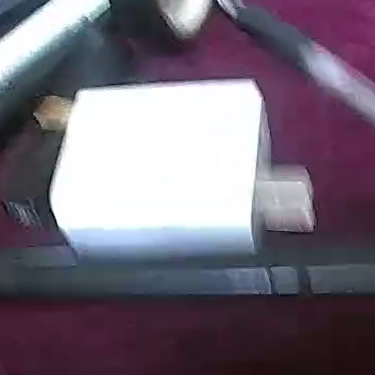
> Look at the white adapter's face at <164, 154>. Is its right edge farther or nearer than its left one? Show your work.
Normal (right, down, forward): [-0.21, -0.53, -0.82]
Result: nearer
